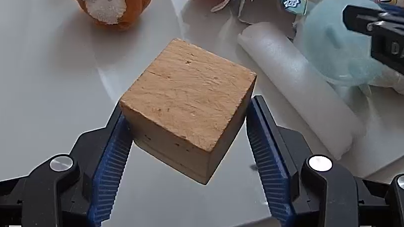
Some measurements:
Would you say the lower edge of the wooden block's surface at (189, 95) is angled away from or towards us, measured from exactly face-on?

Towards.

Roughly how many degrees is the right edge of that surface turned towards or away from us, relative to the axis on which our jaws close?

Away by 1°.

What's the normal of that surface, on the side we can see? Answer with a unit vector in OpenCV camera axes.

x=0.05, y=-0.47, z=-0.88

